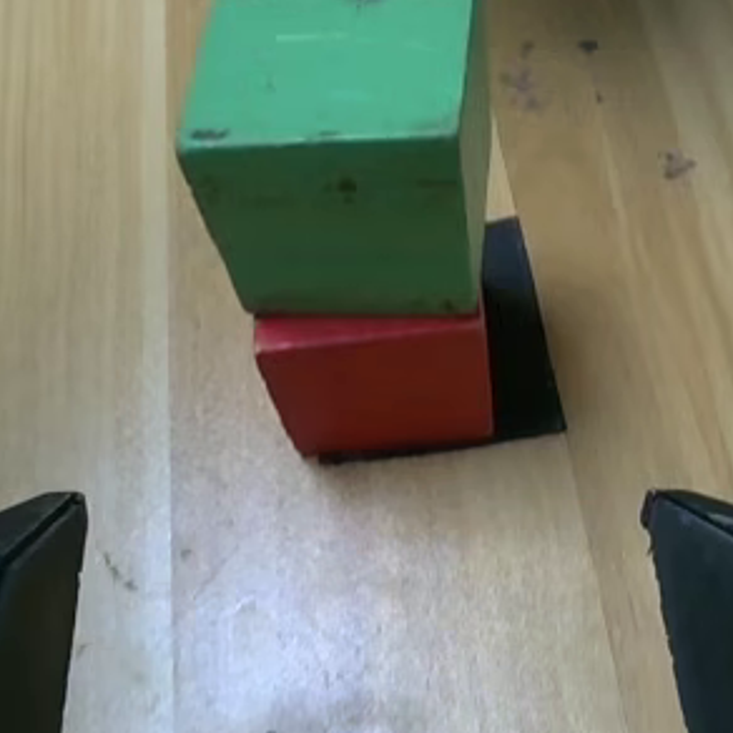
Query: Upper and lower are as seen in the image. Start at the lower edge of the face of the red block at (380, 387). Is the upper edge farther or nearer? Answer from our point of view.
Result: nearer
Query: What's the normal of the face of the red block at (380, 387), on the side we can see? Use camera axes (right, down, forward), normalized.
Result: [0.02, 0.81, -0.58]
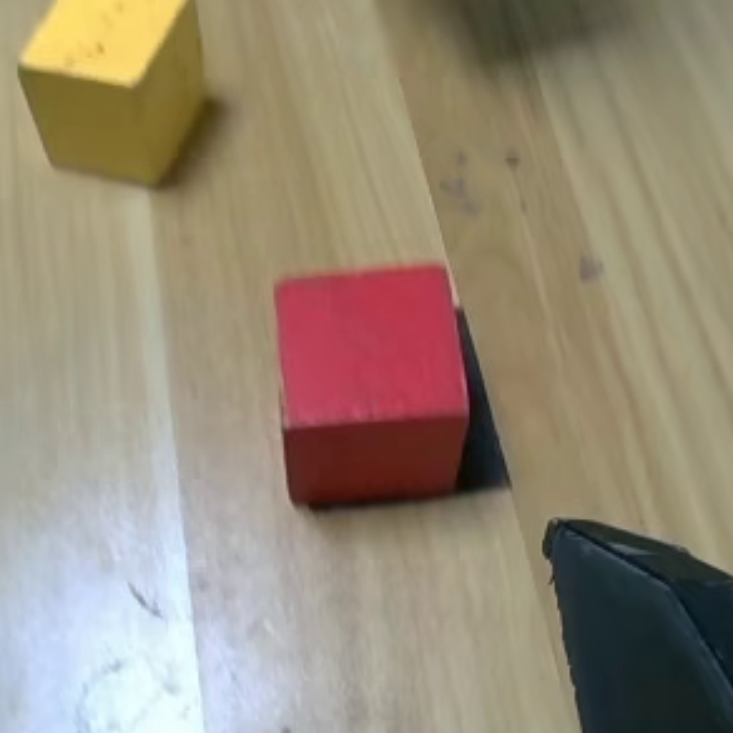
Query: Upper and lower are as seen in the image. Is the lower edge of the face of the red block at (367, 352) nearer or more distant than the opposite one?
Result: nearer
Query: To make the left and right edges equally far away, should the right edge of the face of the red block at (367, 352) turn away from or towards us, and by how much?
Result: turn it 3 degrees towards us
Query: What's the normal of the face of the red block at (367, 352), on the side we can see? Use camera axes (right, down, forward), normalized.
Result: [0.04, -0.56, -0.83]
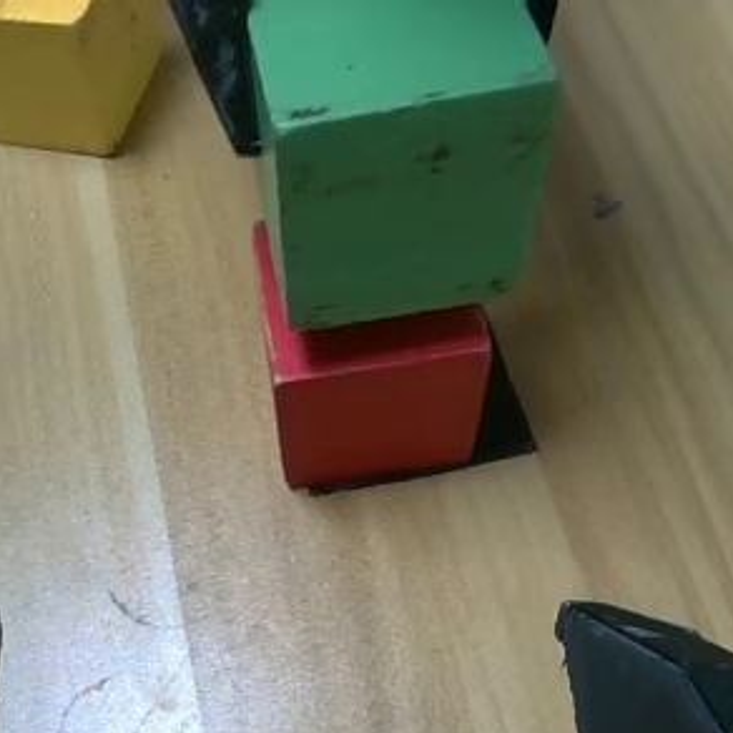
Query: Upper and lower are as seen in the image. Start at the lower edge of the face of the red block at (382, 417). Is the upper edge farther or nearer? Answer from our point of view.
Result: nearer
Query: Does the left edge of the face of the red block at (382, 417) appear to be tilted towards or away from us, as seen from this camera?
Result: towards
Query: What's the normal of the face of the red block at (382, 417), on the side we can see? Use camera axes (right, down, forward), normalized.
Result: [0.18, 0.78, -0.60]
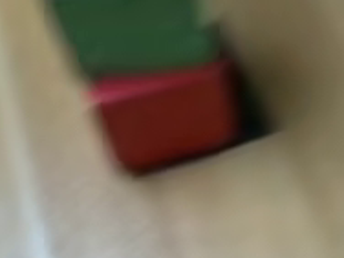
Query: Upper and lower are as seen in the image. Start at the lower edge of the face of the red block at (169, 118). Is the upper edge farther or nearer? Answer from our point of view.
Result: nearer
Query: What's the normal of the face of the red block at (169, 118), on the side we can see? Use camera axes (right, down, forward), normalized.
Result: [0.22, 0.76, -0.61]
